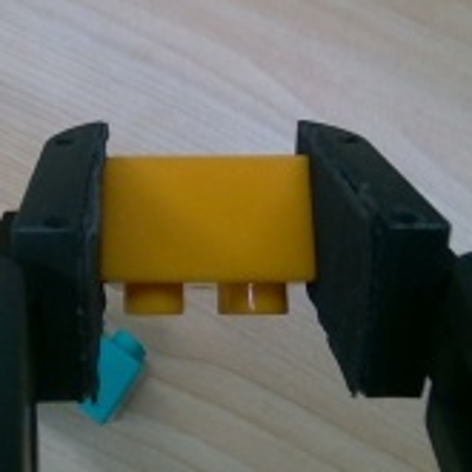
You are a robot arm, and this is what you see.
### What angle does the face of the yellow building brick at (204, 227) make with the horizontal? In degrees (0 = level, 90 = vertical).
7°.

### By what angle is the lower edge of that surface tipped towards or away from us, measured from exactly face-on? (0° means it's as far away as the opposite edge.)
Towards us by 9°.

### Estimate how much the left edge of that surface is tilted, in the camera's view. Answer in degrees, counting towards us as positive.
7

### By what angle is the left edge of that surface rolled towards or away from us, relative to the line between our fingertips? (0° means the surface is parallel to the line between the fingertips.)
Towards us by 1°.

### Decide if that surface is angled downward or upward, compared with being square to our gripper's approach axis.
Upward.

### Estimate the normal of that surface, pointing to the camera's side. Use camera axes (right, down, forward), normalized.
x=0.16, y=-0.14, z=-0.98

